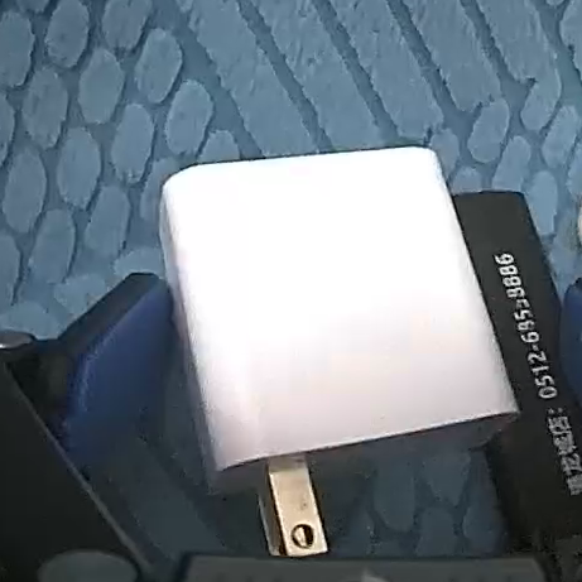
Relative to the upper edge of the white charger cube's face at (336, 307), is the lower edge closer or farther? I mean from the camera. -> closer
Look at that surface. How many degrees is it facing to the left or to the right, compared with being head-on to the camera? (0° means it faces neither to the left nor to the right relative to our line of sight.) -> 11° right
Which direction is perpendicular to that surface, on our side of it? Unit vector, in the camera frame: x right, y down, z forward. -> (0.14, -0.34, -0.93)
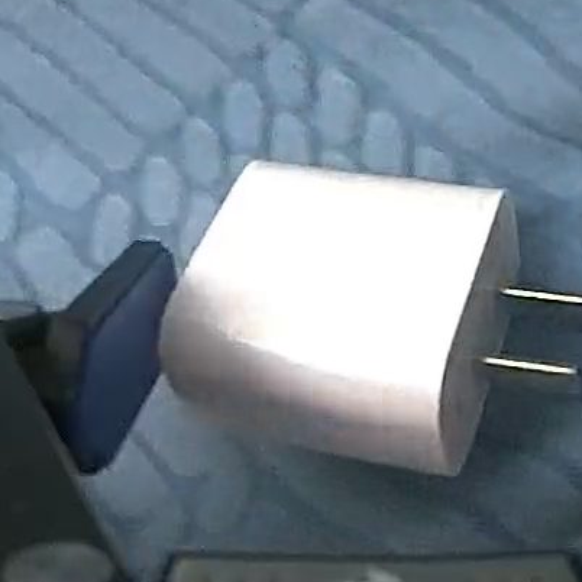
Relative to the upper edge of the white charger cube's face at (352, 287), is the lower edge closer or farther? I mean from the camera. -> closer
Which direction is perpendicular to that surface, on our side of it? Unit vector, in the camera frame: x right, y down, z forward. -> (-0.19, -0.56, -0.81)
